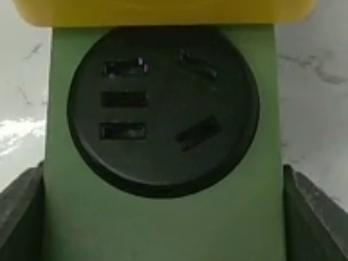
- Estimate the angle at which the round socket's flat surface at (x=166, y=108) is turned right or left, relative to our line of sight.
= Left by 3 degrees
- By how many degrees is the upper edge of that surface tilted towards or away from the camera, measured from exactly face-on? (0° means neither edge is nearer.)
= Away from the camera by 17 degrees
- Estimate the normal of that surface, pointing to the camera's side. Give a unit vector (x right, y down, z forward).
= x=-0.05, y=-0.26, z=-0.96
